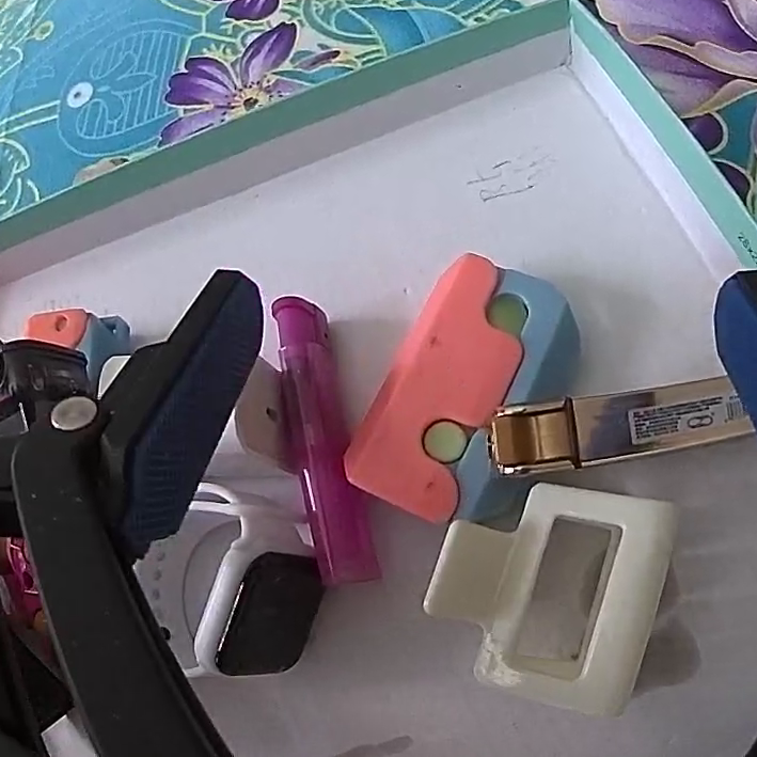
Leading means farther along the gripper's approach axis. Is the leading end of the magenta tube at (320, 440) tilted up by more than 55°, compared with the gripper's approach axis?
no
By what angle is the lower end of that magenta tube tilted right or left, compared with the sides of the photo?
right by 10°
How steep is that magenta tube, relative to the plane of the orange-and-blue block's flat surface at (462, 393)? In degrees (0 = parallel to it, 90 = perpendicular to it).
2°
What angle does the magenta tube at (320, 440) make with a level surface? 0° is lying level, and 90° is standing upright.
1°
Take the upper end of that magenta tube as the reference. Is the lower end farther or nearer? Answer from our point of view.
nearer
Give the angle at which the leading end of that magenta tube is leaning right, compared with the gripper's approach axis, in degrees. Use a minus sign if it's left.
-18
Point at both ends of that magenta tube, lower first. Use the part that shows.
(350, 583) and (298, 294)
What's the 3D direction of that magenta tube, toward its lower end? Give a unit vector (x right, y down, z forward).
[0.18, 0.92, -0.34]
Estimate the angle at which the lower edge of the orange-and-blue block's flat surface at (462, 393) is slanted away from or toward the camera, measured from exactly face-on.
toward the camera by 14°
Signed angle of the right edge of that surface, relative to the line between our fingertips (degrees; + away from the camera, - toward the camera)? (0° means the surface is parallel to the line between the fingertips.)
-4
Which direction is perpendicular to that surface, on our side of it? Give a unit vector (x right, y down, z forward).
[-0.21, -0.27, -0.94]
